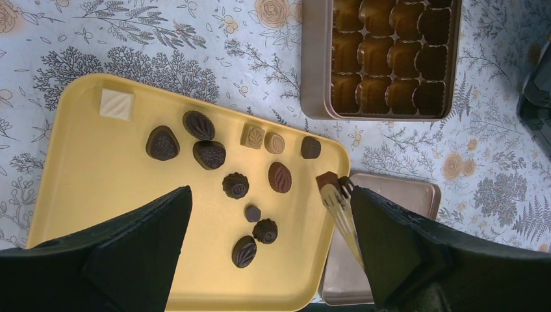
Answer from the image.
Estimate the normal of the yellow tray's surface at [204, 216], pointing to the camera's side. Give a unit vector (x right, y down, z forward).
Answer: (0.38, 0.12, -0.92)
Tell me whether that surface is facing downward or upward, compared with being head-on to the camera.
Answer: downward
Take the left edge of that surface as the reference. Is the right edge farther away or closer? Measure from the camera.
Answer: farther away
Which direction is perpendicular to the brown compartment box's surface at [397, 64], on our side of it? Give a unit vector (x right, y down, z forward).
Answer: (0.32, 0.10, -0.94)
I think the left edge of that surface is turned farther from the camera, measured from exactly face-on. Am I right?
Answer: no
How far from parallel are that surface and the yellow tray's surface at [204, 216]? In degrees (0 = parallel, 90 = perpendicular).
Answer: 4°
